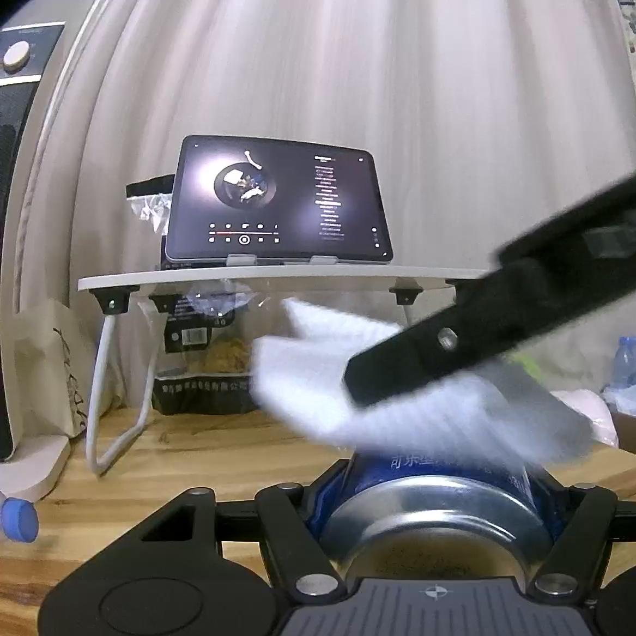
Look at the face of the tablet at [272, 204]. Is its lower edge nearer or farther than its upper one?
nearer
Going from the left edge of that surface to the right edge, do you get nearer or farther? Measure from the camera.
farther
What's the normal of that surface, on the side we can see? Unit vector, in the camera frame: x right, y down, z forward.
[0.26, -0.40, -0.88]
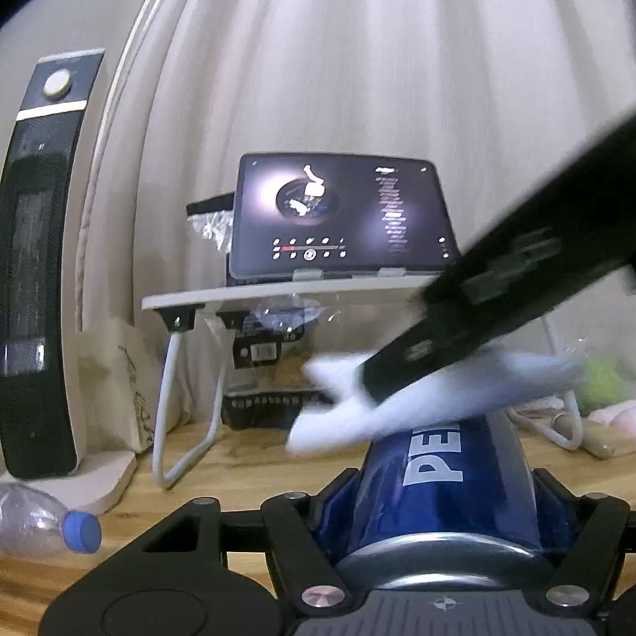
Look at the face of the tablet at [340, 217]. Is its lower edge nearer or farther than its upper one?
nearer
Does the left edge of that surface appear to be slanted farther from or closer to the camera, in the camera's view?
closer
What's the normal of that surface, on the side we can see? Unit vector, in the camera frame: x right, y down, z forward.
[0.09, -0.44, -0.89]
